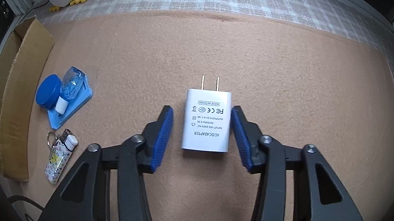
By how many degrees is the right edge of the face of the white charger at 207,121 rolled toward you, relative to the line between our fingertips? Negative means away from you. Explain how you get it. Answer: Normal (right, down, forward): [-0.03, -0.19, -0.98]
Line between the fingertips: [1.00, 0.01, -0.03]
Result: 0
